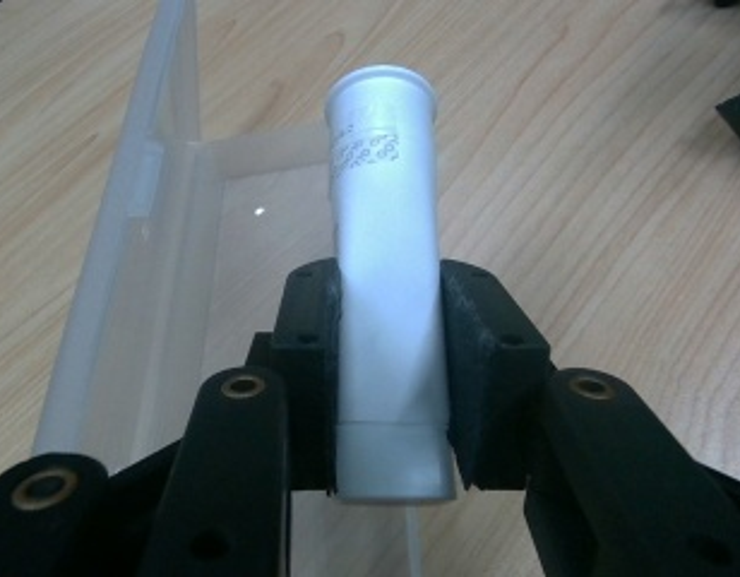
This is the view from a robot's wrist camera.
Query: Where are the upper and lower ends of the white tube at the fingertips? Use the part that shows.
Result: x=381, y=65 and x=394, y=504
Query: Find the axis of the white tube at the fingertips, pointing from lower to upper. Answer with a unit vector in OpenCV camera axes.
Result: x=-0.01, y=-0.95, z=0.33
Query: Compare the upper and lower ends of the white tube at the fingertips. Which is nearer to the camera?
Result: Lower.
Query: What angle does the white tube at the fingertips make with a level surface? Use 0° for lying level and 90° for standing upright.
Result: 11 degrees.
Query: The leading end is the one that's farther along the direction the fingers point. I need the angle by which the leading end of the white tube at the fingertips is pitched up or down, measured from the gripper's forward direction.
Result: Up by 53 degrees.
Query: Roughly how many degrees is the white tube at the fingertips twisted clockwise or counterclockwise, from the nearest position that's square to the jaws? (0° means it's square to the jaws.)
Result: 0 degrees.
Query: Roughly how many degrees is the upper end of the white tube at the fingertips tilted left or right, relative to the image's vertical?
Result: Left by 2 degrees.
